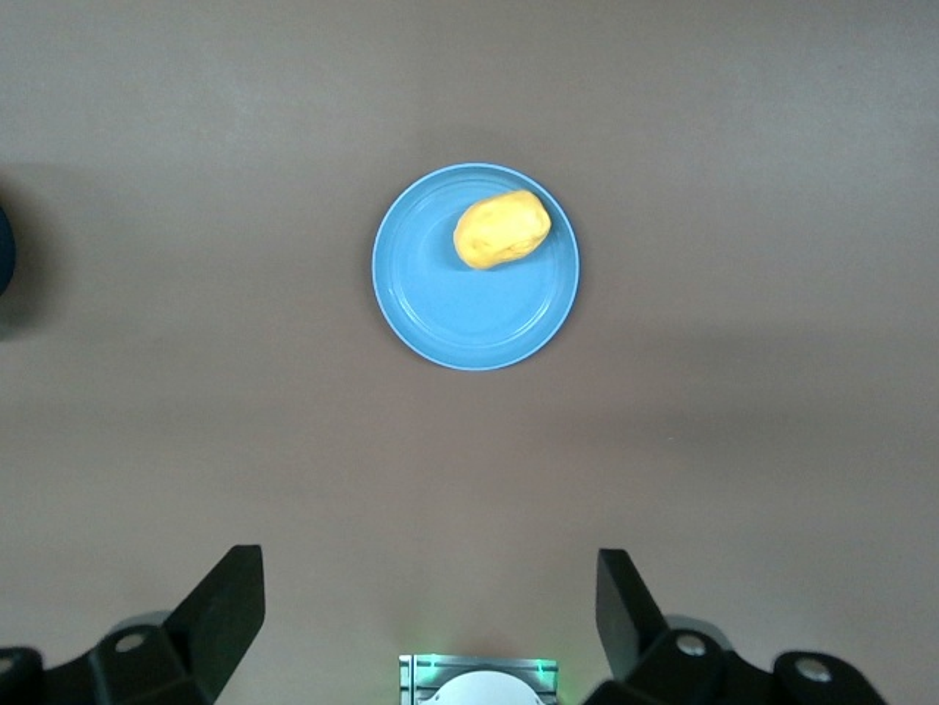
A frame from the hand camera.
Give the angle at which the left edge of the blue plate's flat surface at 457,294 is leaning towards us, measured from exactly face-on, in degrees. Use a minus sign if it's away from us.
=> -2
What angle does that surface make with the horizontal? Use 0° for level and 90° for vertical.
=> 2°
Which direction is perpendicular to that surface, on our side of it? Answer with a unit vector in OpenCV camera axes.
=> (-0.01, 0.23, -0.97)
